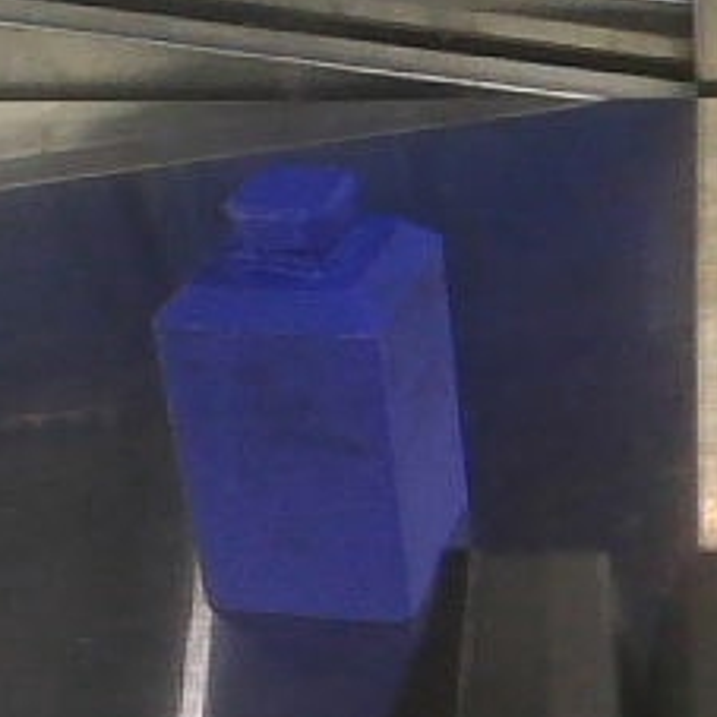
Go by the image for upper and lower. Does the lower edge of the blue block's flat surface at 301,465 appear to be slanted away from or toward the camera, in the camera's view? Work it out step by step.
Normal (right, down, forward): (-0.29, 0.50, -0.81)
Result: away
